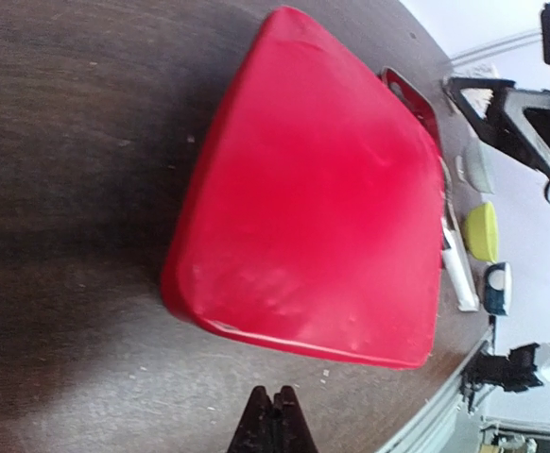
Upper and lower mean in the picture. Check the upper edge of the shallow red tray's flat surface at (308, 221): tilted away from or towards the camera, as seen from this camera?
away from the camera
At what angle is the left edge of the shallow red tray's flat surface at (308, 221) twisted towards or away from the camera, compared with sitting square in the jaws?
36 degrees towards the camera
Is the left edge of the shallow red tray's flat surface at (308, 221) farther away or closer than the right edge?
closer
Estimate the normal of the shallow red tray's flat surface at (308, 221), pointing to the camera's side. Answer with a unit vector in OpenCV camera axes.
x=0.60, y=-0.14, z=-0.79
